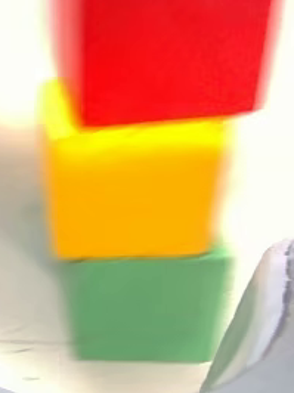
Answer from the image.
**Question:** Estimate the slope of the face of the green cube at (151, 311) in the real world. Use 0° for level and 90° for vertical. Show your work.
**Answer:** Normal (right, down, forward): (0.23, 0.57, -0.79)
Up: (0.22, 0.51, -0.84)
Result: 4 degrees

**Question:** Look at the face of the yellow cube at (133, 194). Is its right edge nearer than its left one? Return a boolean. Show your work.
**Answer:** Normal (right, down, forward): (0.23, 0.53, -0.82)
Result: false

